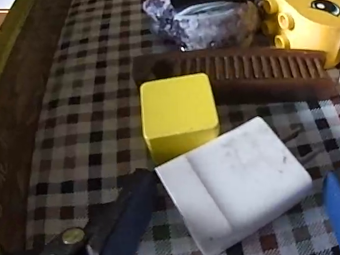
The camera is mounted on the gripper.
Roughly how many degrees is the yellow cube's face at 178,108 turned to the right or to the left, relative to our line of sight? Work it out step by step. Normal (right, down, forward): [-0.14, -0.51, -0.85]
Result: 8° to the left
